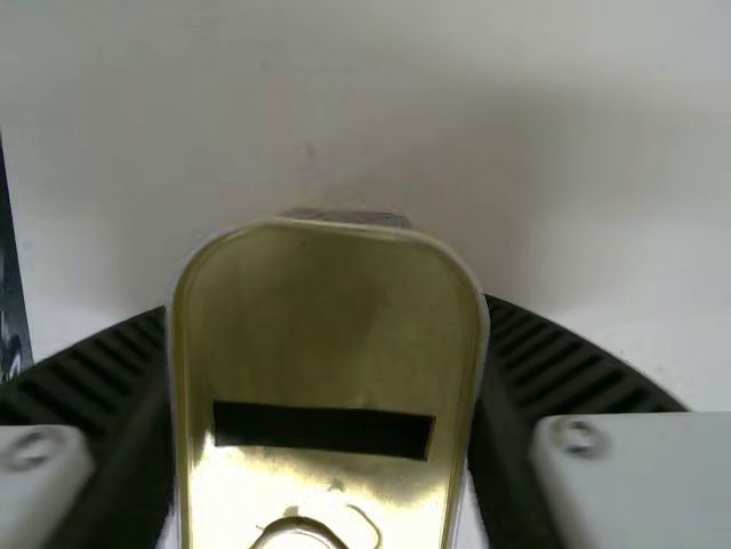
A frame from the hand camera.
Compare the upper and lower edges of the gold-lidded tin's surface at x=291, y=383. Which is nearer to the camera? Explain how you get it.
Normal (right, down, forward): x=0.03, y=0.19, z=-0.98
Result: upper
